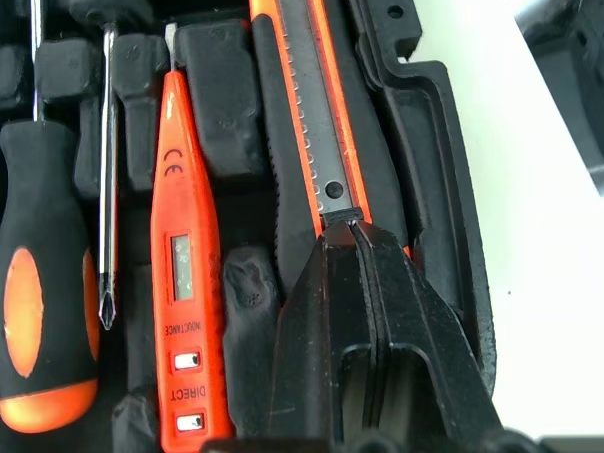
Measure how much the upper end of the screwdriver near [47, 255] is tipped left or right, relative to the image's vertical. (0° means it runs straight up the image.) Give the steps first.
Ends: upper [37, 89]; lower [58, 427]
Result: Left by 4 degrees.

